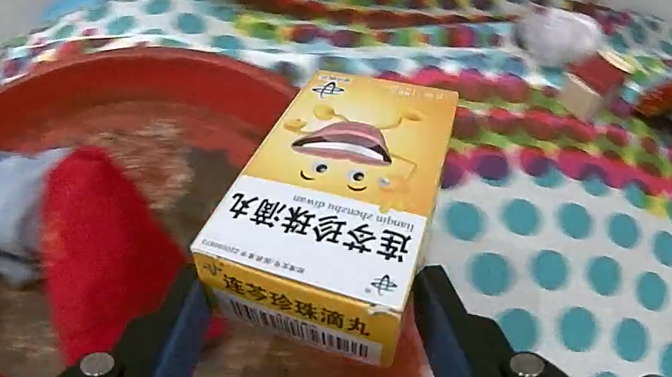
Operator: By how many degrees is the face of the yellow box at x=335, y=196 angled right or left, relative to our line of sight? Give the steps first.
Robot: Normal (right, down, forward): [0.03, -0.69, -0.73]
Result: right by 2 degrees
